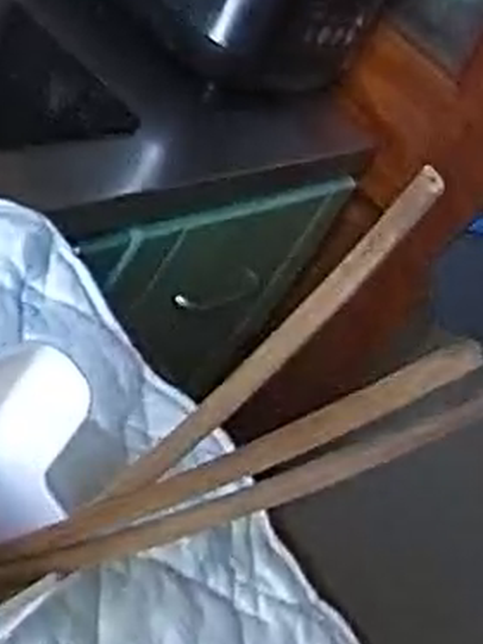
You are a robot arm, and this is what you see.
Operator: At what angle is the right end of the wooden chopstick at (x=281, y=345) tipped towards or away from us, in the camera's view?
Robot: 15 degrees towards us.
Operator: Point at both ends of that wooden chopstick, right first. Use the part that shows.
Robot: (x=438, y=175) and (x=109, y=502)
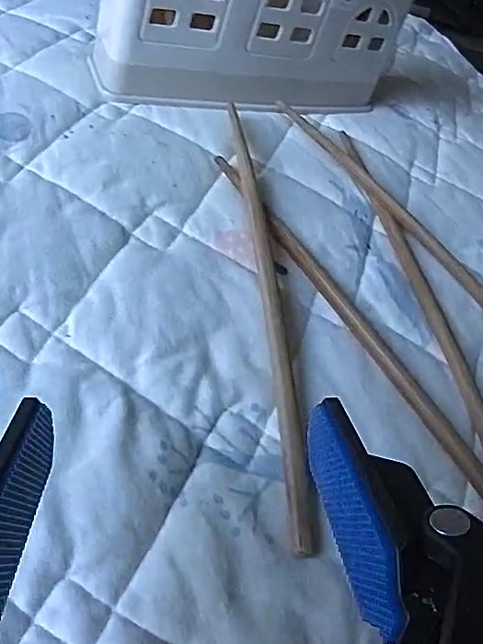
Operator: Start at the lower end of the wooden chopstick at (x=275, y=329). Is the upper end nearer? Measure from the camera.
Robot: No.
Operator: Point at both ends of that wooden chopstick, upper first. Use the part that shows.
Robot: (x=232, y=102) and (x=308, y=556)
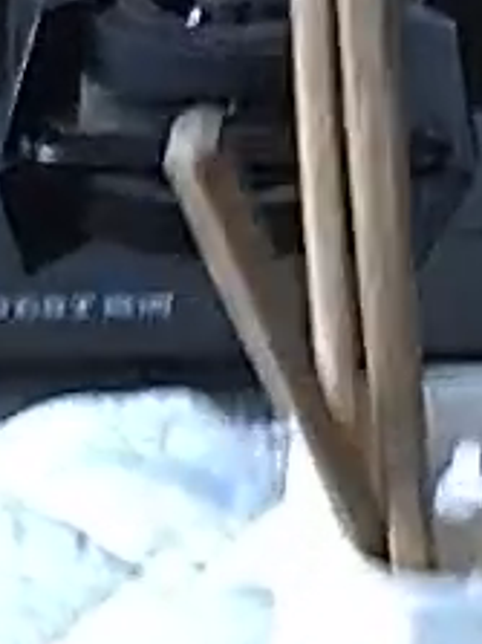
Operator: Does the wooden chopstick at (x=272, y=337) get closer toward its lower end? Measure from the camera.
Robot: No.
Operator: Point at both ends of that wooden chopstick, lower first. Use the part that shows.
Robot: (x=377, y=558) and (x=173, y=114)
